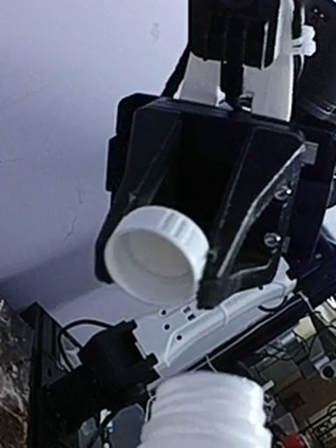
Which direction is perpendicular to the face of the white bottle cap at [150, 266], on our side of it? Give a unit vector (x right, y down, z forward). x=-0.32, y=0.44, z=-0.84
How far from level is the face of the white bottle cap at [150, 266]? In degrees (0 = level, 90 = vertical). 63 degrees
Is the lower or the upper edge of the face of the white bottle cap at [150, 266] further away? lower
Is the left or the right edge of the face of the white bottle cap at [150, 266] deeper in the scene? left
